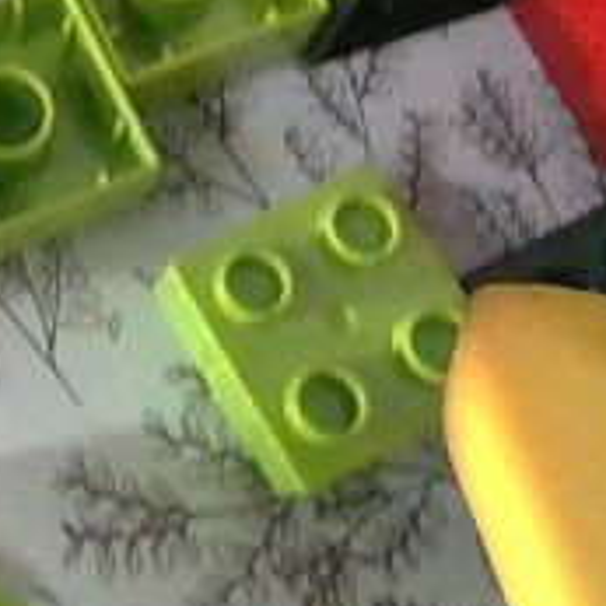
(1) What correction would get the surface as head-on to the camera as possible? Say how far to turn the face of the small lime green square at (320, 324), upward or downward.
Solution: Turn it 10 degrees downward.
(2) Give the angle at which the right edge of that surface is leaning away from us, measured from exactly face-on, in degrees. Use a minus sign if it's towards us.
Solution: 13
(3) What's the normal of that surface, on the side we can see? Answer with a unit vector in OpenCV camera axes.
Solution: x=0.22, y=-0.17, z=-0.96
